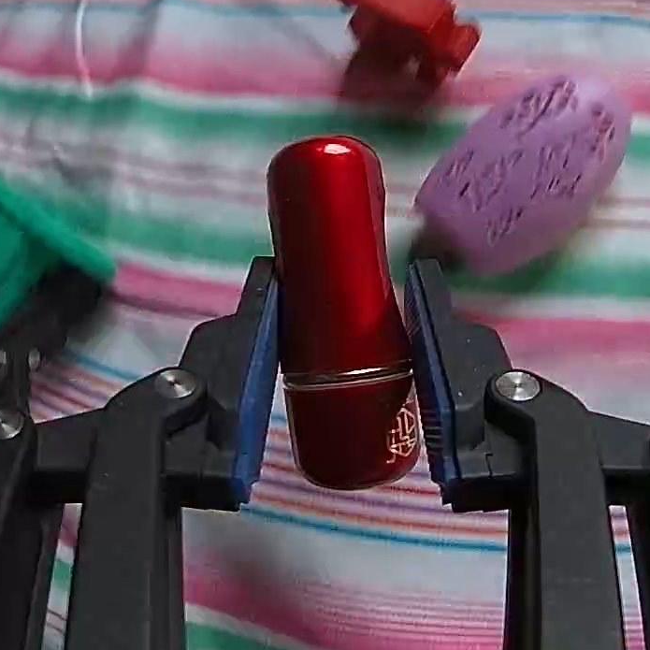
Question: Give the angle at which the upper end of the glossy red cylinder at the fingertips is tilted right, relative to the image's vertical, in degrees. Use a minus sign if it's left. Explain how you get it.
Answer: Ends: upper column 317, row 136; lower column 364, row 489
Result: -8

